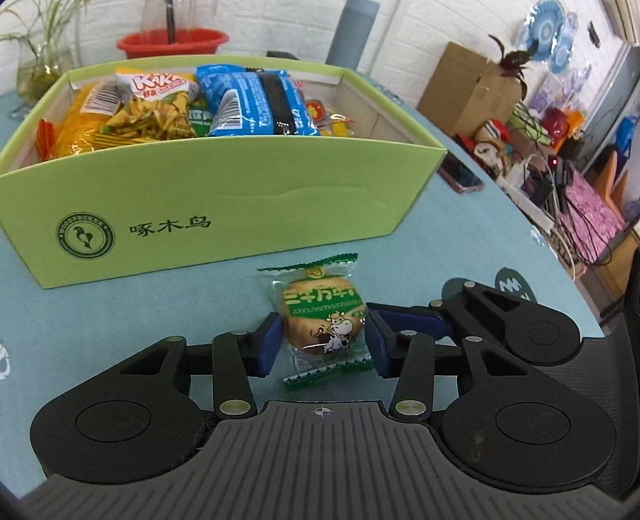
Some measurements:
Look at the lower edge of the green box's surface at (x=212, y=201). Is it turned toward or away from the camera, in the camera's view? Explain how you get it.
Normal (right, down, forward): x=0.38, y=0.78, z=-0.50
Result: away from the camera

